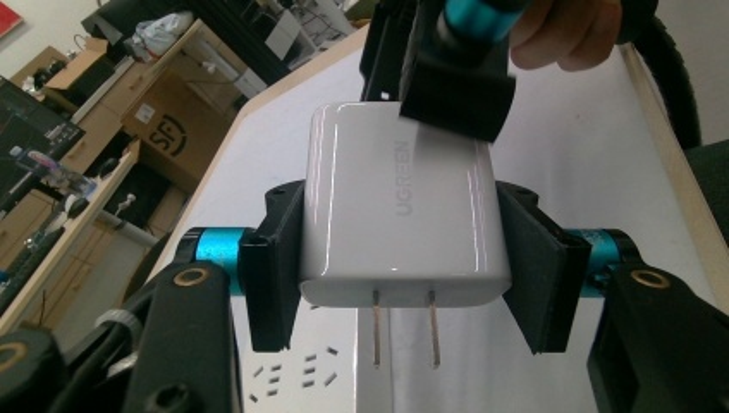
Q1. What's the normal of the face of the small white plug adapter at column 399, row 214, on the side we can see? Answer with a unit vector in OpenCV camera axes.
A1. [-0.04, -0.45, -0.89]

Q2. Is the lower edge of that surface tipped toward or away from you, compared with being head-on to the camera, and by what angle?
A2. toward me by 26 degrees

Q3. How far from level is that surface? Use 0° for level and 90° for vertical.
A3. 37 degrees

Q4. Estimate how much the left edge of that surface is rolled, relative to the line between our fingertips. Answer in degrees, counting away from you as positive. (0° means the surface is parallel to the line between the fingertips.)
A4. 2

